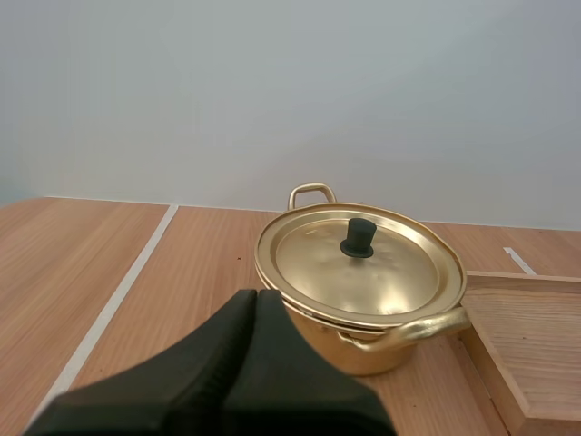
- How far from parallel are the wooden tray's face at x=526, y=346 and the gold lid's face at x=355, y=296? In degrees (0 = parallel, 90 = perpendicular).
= 0°
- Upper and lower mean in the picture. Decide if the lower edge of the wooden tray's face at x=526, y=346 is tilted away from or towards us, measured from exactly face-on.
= towards
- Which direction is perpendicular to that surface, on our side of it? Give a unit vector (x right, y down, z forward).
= (0.06, -0.87, -0.48)
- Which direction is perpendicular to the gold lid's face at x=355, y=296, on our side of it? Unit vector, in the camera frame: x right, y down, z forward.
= (0.07, -0.87, -0.48)
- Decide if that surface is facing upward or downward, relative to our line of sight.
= up
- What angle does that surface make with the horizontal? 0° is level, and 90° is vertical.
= 0°
